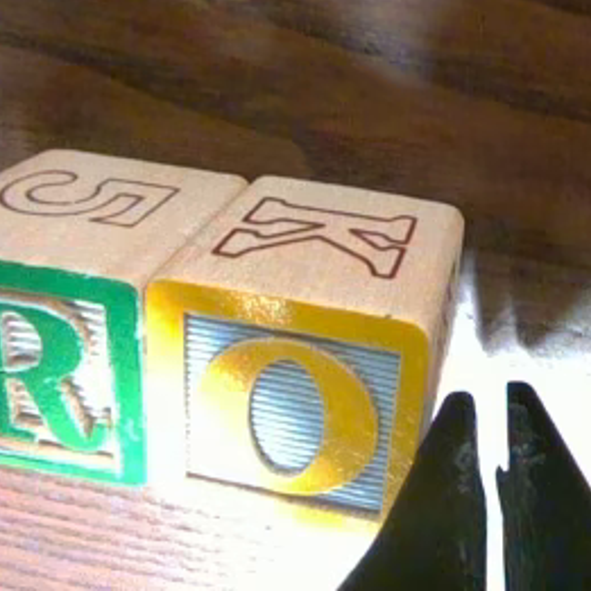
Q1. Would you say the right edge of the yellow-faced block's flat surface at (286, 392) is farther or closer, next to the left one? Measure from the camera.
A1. closer

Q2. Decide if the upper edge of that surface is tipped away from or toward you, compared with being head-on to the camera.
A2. toward

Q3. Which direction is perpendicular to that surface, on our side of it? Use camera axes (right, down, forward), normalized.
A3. (-0.28, 0.46, -0.84)

